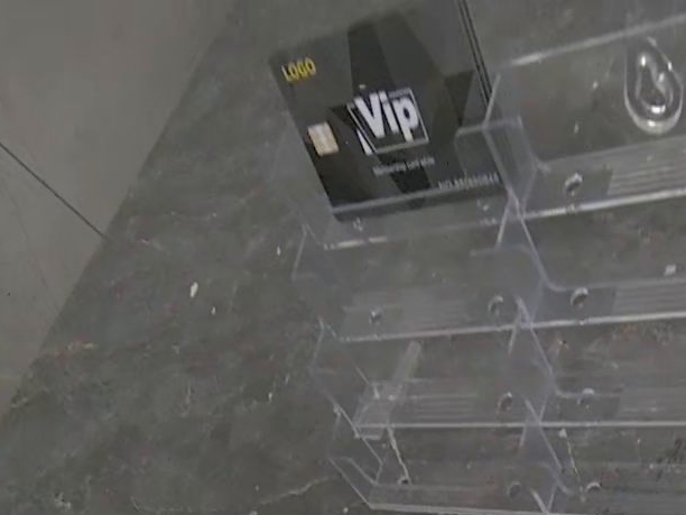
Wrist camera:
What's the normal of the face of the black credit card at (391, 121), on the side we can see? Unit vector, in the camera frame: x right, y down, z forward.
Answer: x=-0.62, y=0.36, z=-0.70
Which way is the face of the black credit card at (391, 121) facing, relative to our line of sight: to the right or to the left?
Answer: left
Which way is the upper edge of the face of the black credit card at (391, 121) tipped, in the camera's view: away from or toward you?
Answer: toward
